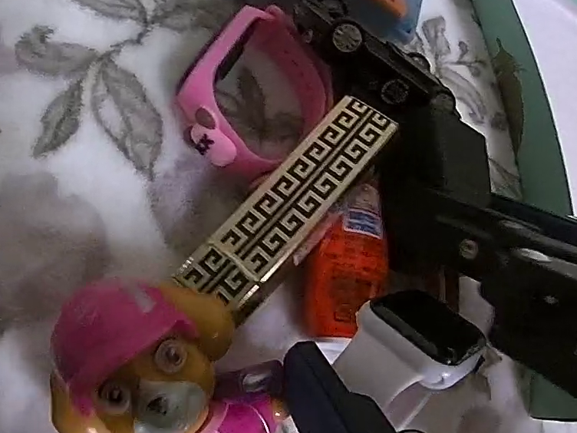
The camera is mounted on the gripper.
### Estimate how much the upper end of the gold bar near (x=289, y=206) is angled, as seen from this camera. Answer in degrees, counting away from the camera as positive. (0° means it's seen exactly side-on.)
18

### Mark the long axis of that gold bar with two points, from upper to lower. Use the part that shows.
(x=374, y=103) and (x=200, y=306)

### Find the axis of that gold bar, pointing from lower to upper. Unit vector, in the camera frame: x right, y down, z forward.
[0.63, -0.72, 0.28]

